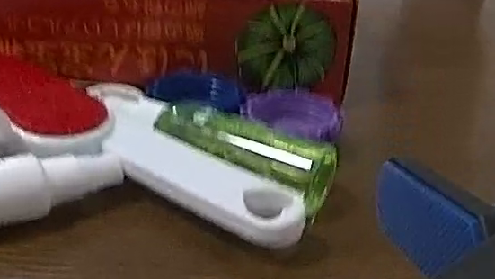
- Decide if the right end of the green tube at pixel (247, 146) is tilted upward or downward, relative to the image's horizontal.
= Downward.
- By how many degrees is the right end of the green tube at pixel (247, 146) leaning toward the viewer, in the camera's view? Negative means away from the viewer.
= 28
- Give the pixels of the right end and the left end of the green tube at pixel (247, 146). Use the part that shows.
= (333, 180) and (161, 109)
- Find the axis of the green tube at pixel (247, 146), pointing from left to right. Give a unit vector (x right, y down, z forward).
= (0.82, 0.34, -0.46)
